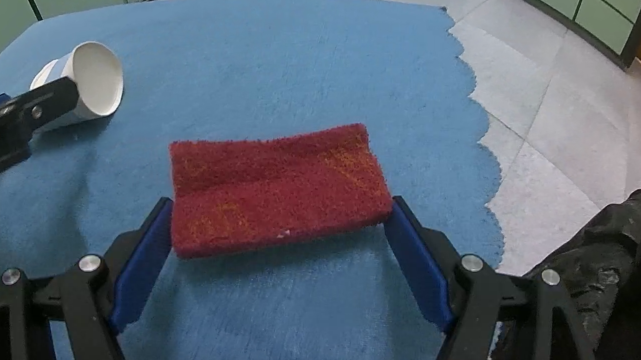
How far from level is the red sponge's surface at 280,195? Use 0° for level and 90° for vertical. 4°
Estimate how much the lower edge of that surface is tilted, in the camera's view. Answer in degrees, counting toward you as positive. 26
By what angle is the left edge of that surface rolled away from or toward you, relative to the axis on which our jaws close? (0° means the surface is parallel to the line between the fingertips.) 3° away
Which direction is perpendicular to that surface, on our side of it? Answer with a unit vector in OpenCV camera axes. (0.06, -0.48, -0.87)
